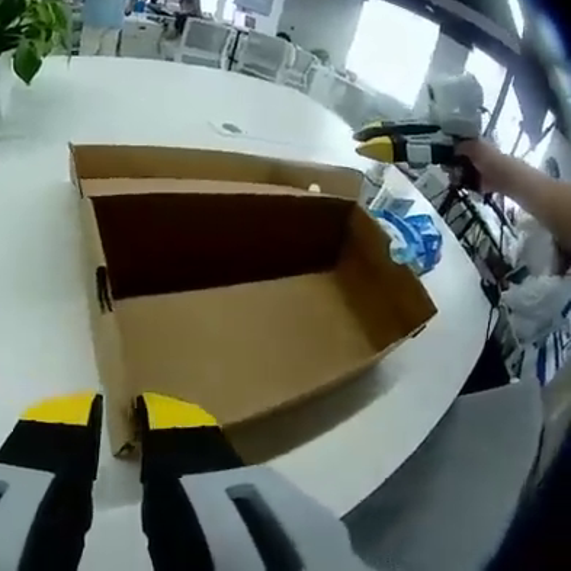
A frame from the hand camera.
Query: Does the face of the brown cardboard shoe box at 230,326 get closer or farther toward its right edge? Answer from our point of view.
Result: farther
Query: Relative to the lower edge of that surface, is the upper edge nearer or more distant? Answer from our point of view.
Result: more distant
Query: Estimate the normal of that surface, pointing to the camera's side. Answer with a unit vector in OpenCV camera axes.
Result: x=0.49, y=-0.57, z=-0.66
